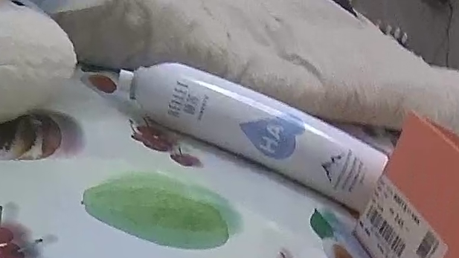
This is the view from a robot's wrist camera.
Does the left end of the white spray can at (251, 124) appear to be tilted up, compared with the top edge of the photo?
Yes.
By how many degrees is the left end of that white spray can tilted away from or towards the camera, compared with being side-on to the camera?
0 degrees.
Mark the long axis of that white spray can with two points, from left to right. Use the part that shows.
(119, 77) and (376, 186)
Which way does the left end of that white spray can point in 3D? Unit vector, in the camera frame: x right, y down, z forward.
[-0.93, -0.37, 0.03]
